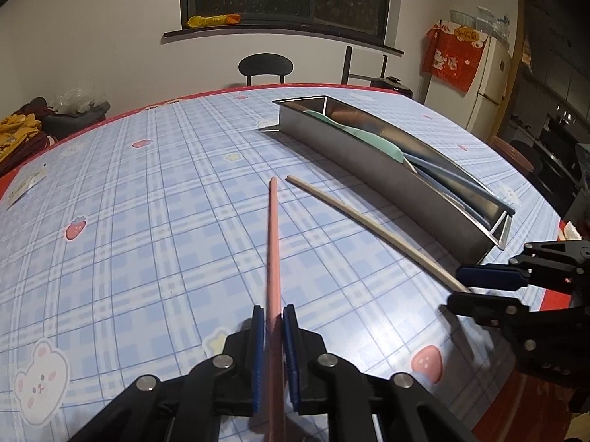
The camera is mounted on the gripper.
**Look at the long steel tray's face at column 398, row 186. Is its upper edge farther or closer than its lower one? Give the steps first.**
Normal (right, down, forward): x=-0.78, y=0.46, z=-0.42
Result: Closer

